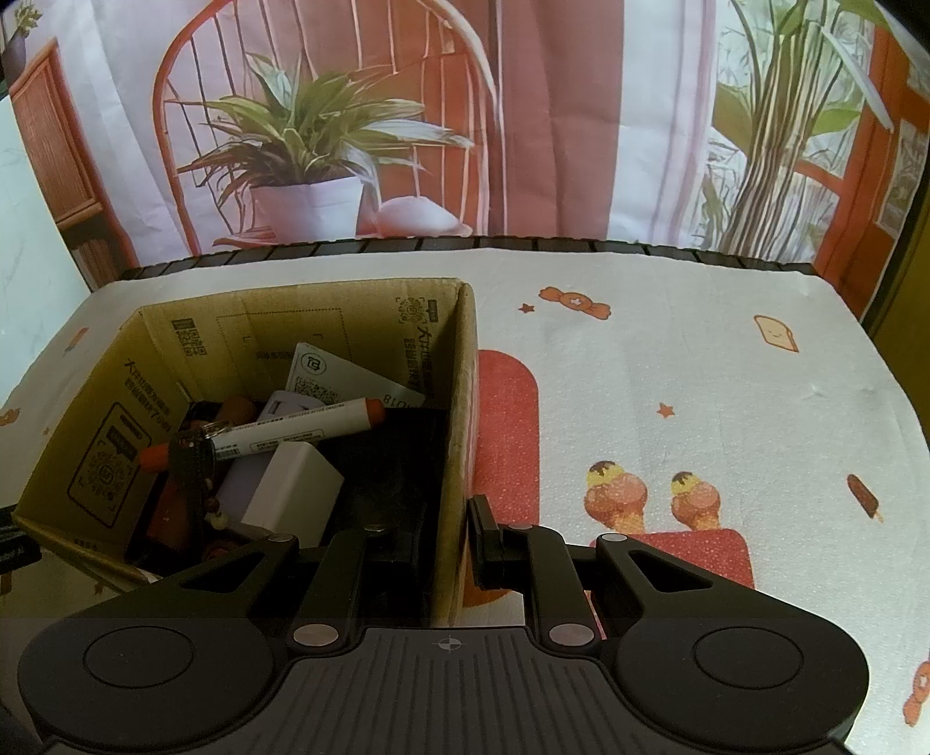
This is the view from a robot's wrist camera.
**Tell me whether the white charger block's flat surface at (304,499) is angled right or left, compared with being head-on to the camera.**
right

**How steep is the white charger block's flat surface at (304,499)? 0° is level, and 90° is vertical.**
77°

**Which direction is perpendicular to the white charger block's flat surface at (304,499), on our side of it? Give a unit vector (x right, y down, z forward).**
(0.92, -0.01, -0.38)

